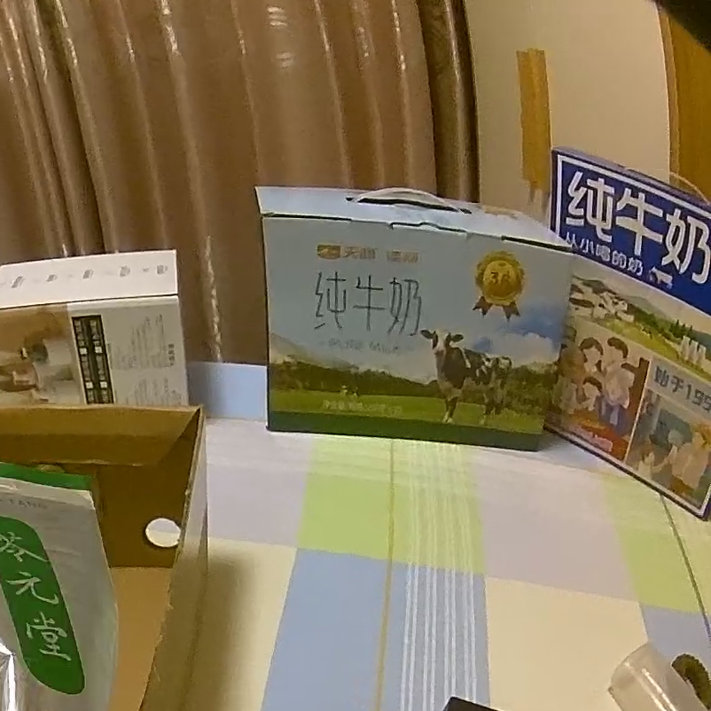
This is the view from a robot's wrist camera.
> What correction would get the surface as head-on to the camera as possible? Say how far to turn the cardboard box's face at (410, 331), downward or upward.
Turn it 23 degrees up
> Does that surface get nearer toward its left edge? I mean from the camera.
Yes
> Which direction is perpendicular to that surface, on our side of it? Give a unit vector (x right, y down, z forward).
(0.14, 0.41, -0.90)
